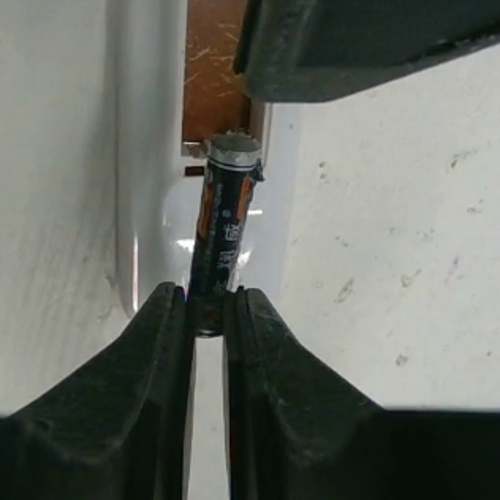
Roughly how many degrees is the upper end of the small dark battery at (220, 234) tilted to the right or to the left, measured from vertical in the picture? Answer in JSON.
{"direction": "right", "degrees": 11}
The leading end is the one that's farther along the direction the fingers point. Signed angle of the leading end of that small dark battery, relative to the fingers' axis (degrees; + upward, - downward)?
64
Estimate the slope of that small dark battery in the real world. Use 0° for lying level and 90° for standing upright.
1°
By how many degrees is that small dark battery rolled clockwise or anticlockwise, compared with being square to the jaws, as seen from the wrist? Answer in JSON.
{"direction": "clockwise", "degrees": 11}
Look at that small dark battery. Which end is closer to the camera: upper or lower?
Upper
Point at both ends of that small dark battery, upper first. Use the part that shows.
(240, 133) and (199, 336)
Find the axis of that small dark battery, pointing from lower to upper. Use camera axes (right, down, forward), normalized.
x=0.19, y=-0.88, z=-0.44
